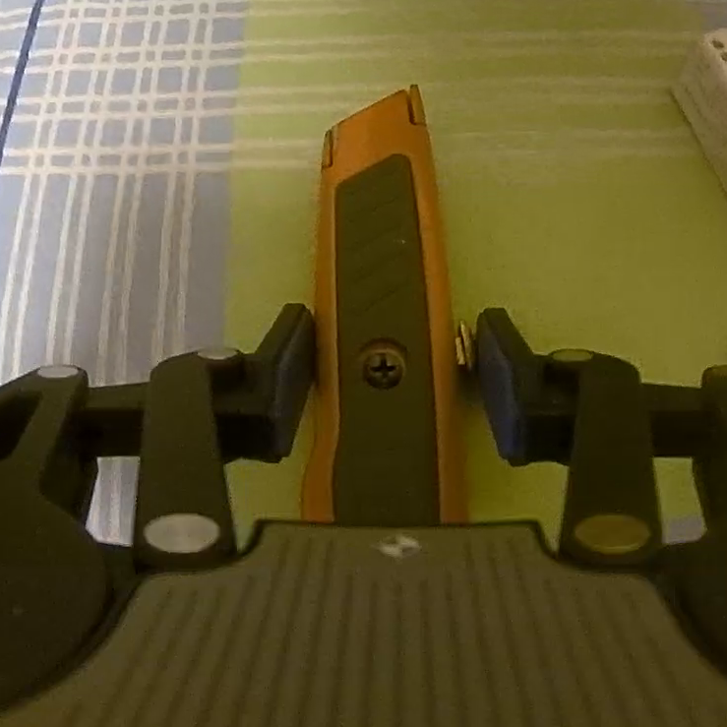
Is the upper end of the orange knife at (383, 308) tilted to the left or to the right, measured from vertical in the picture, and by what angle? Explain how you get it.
Ends: upper (371, 88); lower (395, 527)
Result: To the left by 3 deg.
